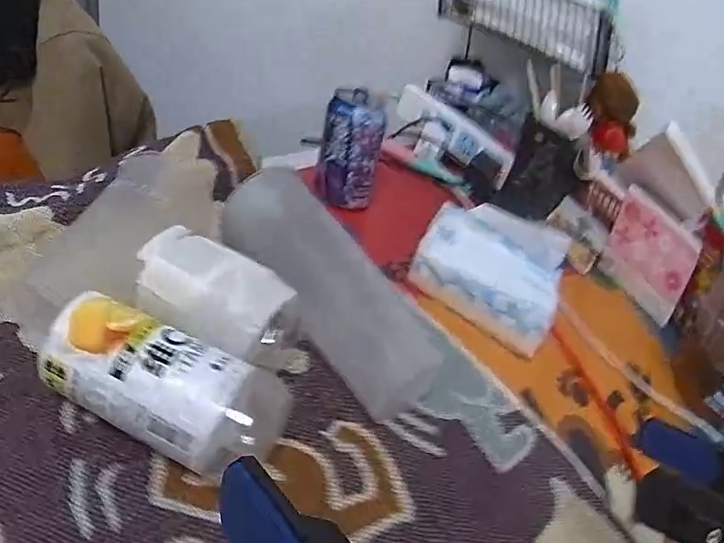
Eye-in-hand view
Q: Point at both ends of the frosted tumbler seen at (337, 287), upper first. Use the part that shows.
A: (246, 179) and (417, 402)
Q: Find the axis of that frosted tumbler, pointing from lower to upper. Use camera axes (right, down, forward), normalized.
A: [-0.62, -0.71, 0.34]
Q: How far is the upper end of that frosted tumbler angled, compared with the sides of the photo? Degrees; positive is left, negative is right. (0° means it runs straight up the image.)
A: 38
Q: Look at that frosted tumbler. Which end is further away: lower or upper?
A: Upper.
